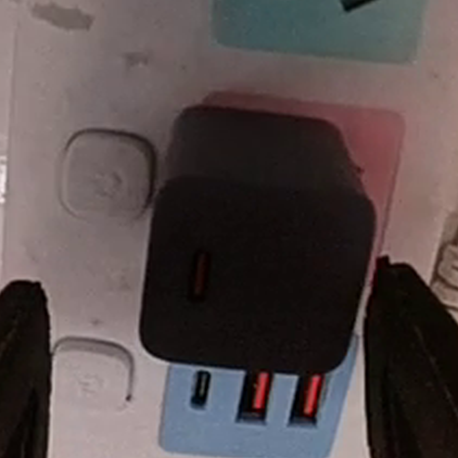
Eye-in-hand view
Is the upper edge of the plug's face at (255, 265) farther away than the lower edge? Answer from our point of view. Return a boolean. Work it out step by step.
Normal (right, down, forward): x=0.02, y=0.29, z=-0.96
Result: False
